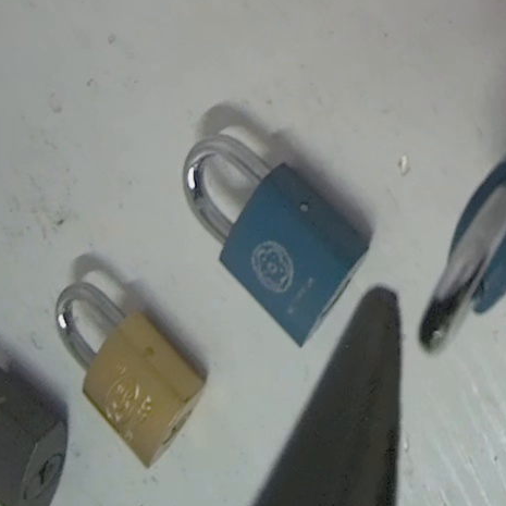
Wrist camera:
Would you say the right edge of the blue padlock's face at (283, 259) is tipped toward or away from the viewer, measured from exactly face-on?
Toward

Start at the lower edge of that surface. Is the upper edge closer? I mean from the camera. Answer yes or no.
Yes

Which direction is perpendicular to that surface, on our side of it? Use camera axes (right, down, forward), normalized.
(-0.63, 0.47, -0.62)

